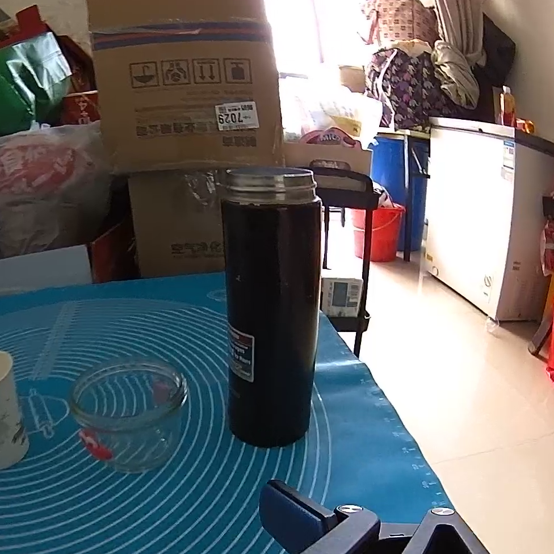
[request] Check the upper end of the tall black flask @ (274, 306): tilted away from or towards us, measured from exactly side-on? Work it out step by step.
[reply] Ends: upper (269, 167); lower (267, 446)
Axis, lower to upper (right, down, forward): x=0.01, y=-0.96, z=-0.28
Result: Towards.
